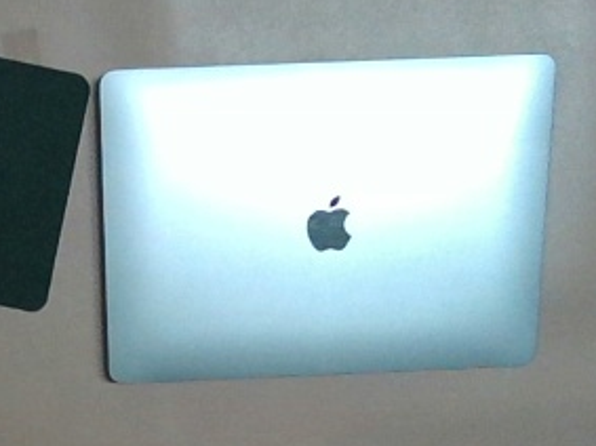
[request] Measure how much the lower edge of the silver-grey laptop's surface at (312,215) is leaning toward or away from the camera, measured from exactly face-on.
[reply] away from the camera by 2 degrees
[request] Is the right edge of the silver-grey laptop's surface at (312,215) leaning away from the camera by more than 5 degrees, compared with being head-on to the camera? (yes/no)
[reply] yes
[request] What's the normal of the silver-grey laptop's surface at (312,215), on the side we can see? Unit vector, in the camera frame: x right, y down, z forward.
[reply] (0.29, 0.03, -0.96)
